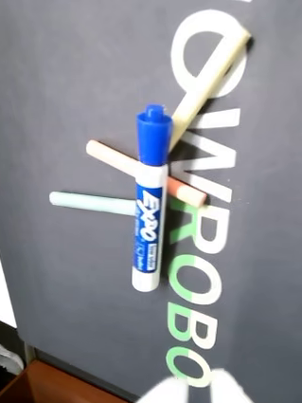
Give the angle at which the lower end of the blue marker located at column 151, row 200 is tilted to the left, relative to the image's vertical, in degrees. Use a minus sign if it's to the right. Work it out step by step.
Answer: Ends: lower column 145, row 291; upper column 157, row 104
Result: 4
